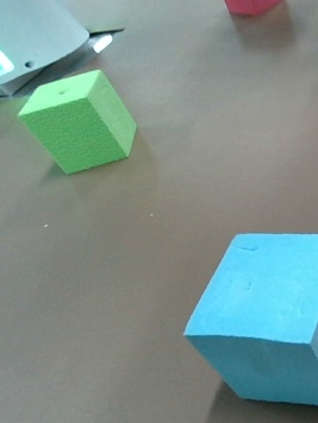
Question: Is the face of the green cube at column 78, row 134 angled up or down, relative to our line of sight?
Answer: down

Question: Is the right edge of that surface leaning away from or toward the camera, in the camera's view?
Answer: toward the camera

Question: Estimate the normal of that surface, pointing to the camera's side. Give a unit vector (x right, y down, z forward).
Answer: x=-0.08, y=0.59, z=-0.80

